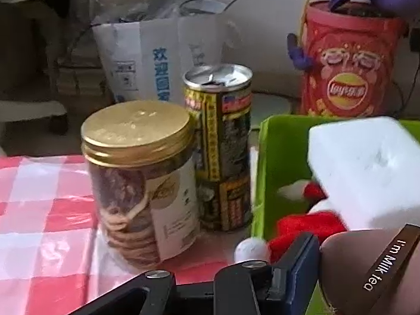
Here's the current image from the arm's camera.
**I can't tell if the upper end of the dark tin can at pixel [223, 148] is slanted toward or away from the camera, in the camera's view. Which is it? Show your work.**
Ends: upper [218, 64]; lower [231, 231]
Axis, lower to upper (right, down, forward): [-0.08, -0.88, -0.47]
Result: toward

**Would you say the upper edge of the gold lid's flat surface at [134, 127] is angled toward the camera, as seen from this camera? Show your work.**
Normal (right, down, forward): [-0.04, -0.86, -0.50]
Result: no

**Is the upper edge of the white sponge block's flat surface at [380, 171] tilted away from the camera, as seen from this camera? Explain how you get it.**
Normal (right, down, forward): [-0.07, -0.82, -0.57]
Result: yes

